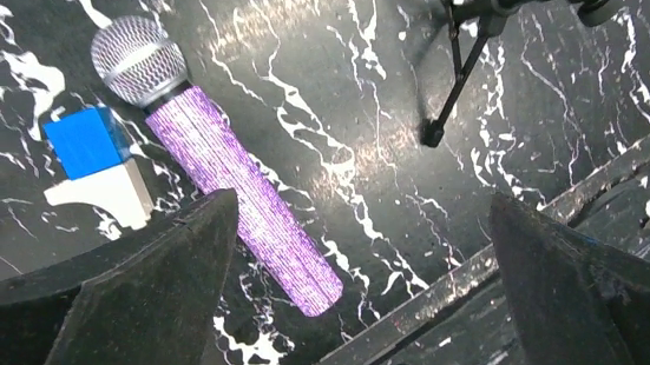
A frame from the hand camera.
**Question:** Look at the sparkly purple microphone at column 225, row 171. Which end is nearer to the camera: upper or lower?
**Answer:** upper

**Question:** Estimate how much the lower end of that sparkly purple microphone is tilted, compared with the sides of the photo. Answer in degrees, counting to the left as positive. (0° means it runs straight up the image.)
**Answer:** -39

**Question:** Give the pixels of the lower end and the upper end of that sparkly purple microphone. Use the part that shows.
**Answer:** column 332, row 304 and column 108, row 24

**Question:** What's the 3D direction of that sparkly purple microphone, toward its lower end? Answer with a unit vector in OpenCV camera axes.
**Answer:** [0.57, 0.77, 0.29]

